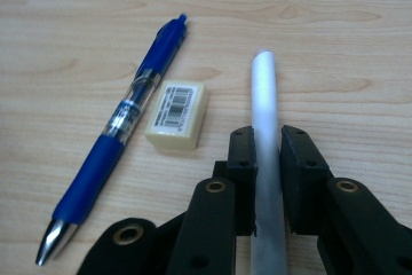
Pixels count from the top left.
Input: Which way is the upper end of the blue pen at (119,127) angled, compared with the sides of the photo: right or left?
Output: right
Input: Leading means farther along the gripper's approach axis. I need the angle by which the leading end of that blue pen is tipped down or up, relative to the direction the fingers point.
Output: 44° up
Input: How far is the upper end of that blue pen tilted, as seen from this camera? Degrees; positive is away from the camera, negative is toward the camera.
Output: 25
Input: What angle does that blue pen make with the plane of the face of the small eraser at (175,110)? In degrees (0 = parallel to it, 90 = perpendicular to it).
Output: 1°
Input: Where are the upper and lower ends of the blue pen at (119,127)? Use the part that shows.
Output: (183,14) and (41,265)
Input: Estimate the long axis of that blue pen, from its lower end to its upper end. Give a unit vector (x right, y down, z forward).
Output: [0.30, -0.85, 0.43]
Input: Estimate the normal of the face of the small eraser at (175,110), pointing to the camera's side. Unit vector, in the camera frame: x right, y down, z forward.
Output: [-0.18, -0.48, -0.86]
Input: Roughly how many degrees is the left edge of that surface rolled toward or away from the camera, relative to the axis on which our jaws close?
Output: 3° away
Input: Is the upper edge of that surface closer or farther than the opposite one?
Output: farther
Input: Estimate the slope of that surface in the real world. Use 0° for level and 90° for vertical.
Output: 1°
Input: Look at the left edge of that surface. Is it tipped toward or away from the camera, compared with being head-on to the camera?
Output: away
